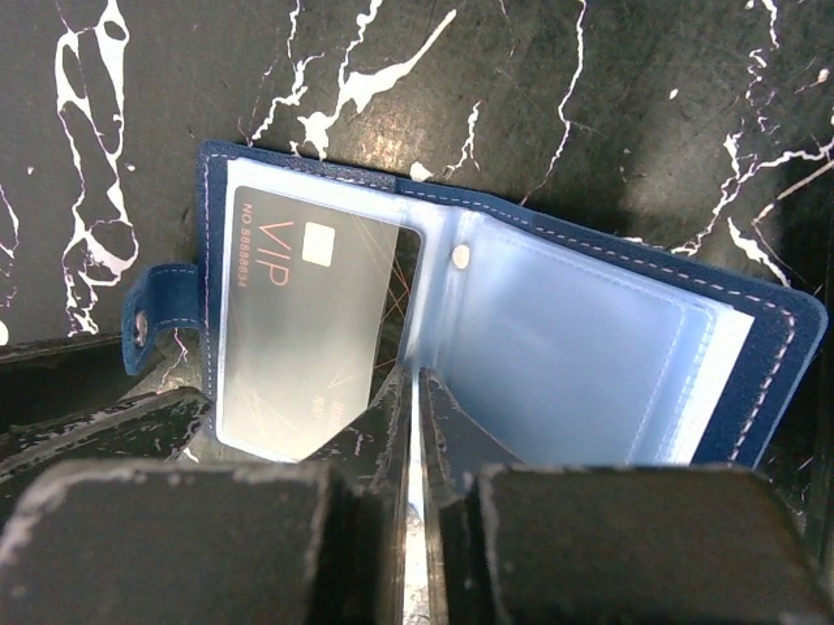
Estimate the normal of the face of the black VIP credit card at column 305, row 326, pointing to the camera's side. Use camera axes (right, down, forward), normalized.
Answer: x=-0.32, y=0.29, z=-0.90
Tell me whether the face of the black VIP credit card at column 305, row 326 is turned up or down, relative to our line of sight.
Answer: down
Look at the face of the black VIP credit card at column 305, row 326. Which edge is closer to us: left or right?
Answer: right
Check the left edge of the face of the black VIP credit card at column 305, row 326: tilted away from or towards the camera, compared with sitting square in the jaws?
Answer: away
